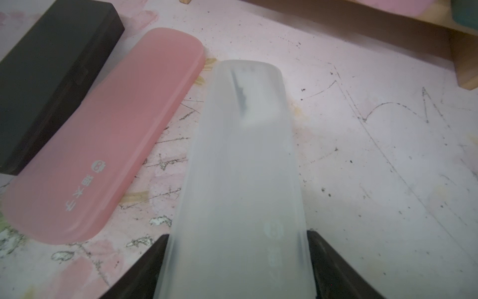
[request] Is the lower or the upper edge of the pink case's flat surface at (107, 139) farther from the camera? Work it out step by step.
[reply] Normal (right, down, forward): (0.07, -0.39, -0.92)
Result: the upper edge
